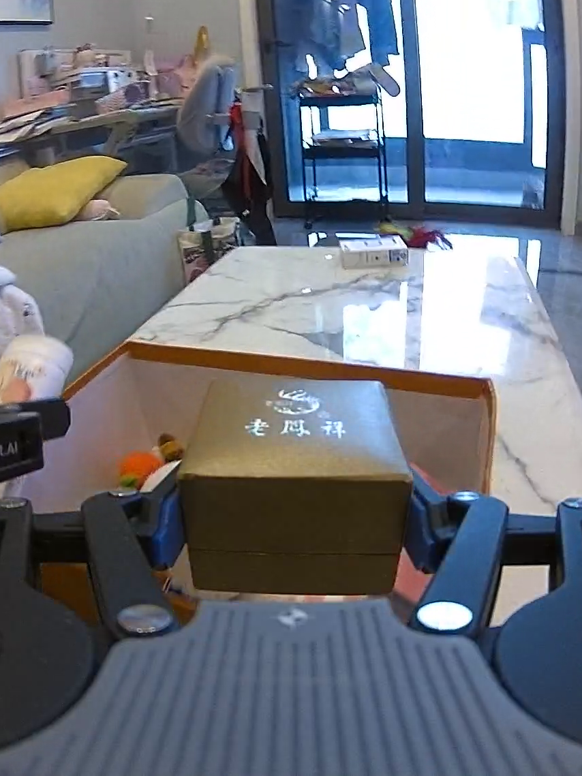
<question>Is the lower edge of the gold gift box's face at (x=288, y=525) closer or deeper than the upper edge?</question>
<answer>Deeper.</answer>
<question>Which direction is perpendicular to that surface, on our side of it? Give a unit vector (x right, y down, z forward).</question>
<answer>x=-0.01, y=0.39, z=-0.92</answer>
